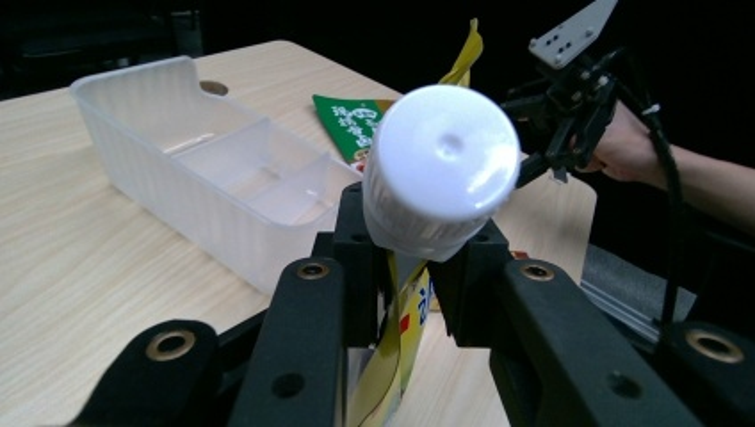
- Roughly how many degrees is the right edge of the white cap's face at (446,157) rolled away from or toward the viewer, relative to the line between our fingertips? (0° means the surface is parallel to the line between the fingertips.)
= 1° toward the viewer
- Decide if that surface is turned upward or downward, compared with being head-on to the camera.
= upward
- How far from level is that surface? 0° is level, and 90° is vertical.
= 38°
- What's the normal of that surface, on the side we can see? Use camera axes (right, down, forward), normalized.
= x=-0.01, y=-0.23, z=-0.97
